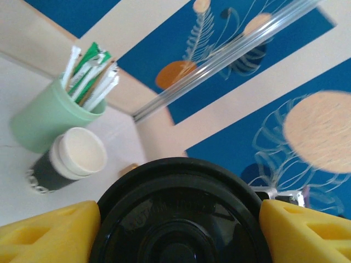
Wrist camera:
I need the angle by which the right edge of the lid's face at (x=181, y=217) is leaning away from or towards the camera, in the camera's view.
0°

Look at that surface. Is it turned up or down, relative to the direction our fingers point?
up

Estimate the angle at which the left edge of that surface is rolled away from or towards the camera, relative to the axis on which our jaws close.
0°

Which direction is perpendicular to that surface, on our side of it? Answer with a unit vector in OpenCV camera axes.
x=-0.03, y=-0.25, z=-0.97

